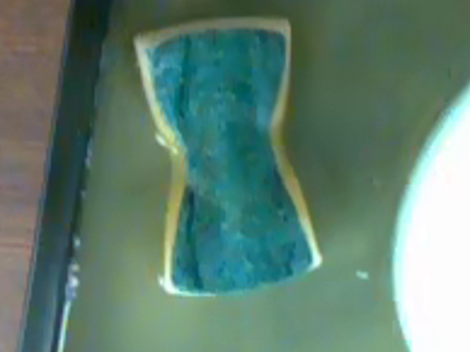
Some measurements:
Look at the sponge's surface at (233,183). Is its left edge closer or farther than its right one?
Farther.
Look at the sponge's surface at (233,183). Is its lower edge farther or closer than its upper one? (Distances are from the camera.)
Farther.
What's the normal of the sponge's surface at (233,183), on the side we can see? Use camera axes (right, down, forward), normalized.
[-0.21, 0.30, -0.93]
